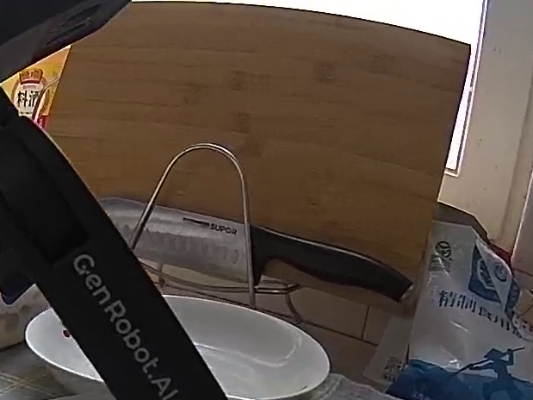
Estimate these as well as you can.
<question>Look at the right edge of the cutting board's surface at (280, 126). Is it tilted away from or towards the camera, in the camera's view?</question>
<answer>towards the camera</answer>
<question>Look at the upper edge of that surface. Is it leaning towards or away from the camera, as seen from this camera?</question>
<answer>away from the camera</answer>
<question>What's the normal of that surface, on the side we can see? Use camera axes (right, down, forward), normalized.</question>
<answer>(-0.25, -0.28, -0.93)</answer>
